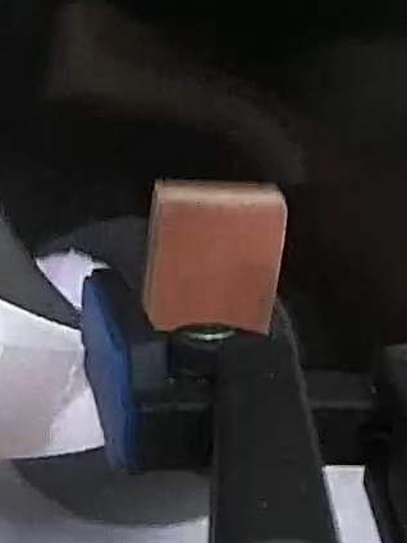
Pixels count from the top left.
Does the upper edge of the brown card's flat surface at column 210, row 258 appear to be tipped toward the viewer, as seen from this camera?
Yep

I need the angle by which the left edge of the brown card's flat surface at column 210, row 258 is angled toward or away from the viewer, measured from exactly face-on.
6 deg toward the viewer

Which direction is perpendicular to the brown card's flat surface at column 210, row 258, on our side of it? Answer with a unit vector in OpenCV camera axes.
(0.10, 0.36, -0.93)

